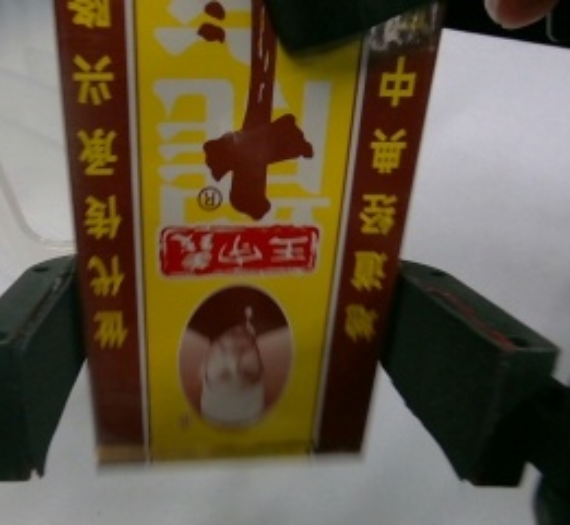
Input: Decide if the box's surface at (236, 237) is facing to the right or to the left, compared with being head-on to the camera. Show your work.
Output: Normal (right, down, forward): [0.23, 0.33, -0.92]
Result: right
